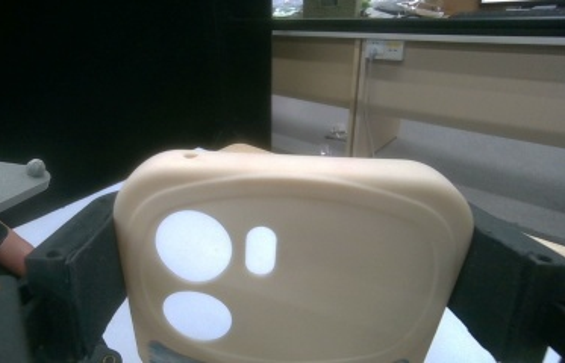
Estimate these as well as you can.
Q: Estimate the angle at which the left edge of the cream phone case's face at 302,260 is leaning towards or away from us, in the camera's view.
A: 5 deg towards.
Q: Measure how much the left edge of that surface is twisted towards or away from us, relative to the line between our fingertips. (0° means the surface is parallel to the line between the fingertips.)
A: 5 deg away.
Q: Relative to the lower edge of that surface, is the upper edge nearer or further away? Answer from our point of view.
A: Nearer.
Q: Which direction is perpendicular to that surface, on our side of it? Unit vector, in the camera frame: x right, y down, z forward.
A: x=0.03, y=0.29, z=-0.96
